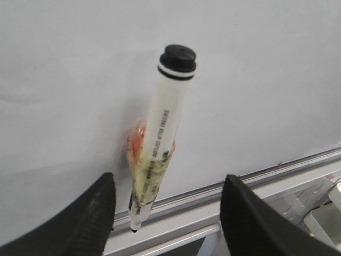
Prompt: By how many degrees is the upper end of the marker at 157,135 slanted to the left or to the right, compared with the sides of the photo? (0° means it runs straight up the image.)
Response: 14° to the right

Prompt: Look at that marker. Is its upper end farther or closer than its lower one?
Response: closer

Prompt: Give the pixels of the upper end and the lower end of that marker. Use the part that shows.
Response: 180,45 and 133,231

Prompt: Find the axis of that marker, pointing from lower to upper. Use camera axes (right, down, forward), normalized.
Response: (0.22, -0.74, -0.63)

